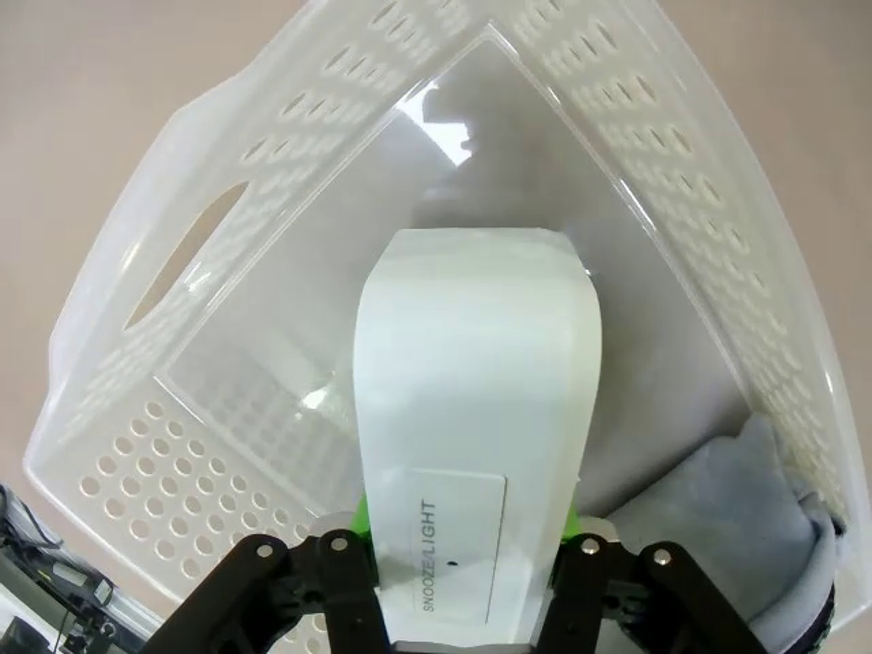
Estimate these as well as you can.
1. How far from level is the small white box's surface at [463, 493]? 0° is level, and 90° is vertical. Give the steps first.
Normal (right, down, forward): (-0.11, 0.42, -0.90)
Up: (-0.08, 0.42, -0.91)
Result: 2°.
